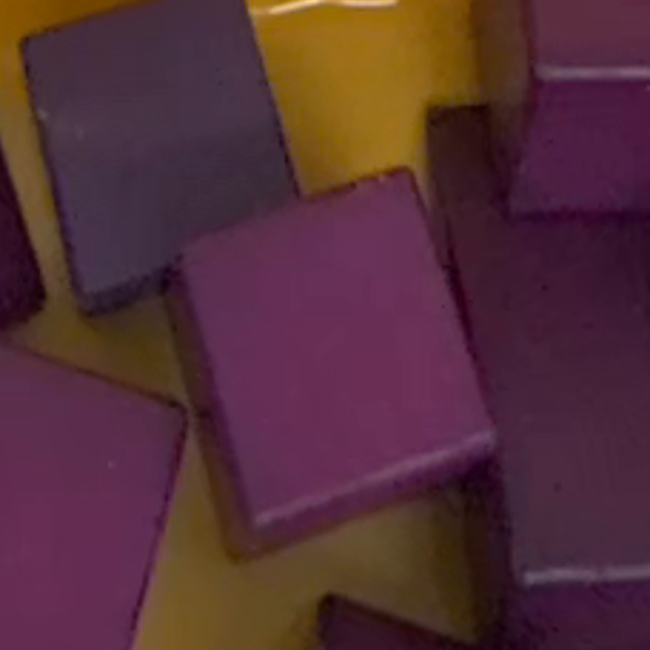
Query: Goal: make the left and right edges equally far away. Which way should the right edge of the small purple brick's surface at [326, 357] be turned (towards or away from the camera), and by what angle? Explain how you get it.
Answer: Normal (right, down, forward): x=0.10, y=-0.16, z=-0.98
Result: Turn it towards the camera by 6 degrees
